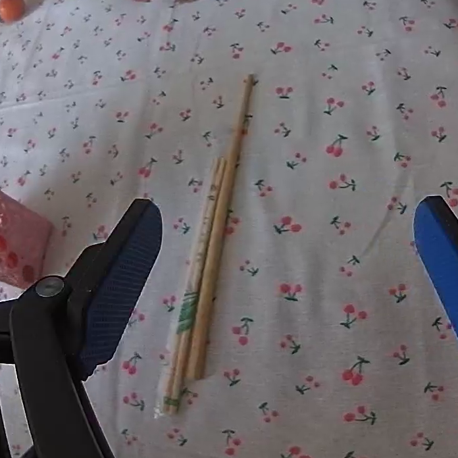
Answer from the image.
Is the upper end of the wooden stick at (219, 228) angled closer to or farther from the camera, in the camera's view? farther from the camera
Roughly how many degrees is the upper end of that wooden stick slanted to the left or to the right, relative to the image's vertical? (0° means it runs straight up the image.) 11 deg to the right
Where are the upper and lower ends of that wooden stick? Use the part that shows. (251, 74) and (192, 380)
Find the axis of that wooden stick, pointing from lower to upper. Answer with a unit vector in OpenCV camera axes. [0.18, -0.95, 0.24]
